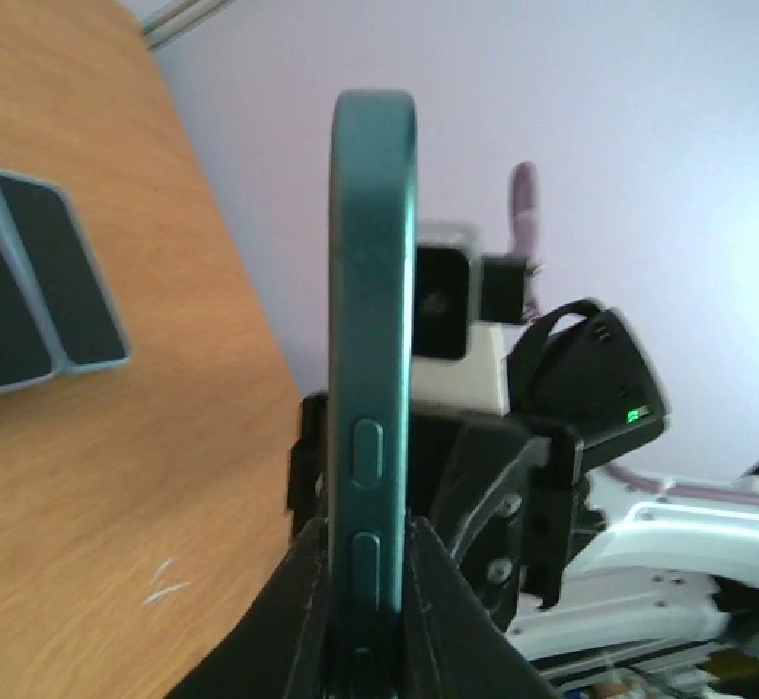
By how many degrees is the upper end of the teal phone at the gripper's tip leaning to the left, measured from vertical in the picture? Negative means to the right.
-1
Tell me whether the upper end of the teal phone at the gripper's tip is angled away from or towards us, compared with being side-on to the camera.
Towards
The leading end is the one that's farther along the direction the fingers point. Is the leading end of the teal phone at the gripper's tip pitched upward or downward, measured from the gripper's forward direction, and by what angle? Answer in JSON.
{"direction": "up", "degrees": 75}
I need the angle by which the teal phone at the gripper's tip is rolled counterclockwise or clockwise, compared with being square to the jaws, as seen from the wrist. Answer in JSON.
{"direction": "none", "degrees": 0}
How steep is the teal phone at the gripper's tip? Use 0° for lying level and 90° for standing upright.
26 degrees
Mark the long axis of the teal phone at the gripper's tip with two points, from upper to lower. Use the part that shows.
(373,91) and (366,698)
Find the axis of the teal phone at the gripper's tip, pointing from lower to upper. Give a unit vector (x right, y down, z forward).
x=0.01, y=-0.98, z=-0.19
